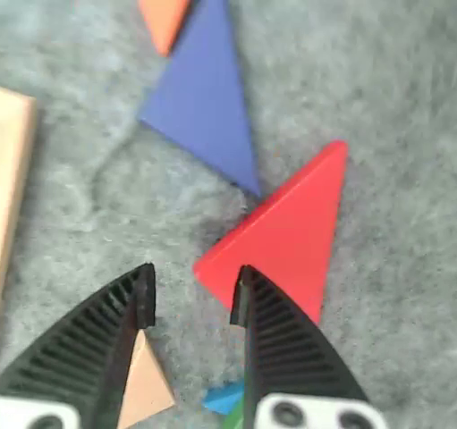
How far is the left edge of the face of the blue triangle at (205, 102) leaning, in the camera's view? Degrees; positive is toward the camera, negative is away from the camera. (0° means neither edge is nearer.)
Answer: 2
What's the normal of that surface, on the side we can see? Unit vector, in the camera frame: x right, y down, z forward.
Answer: [0.09, 0.27, -0.96]
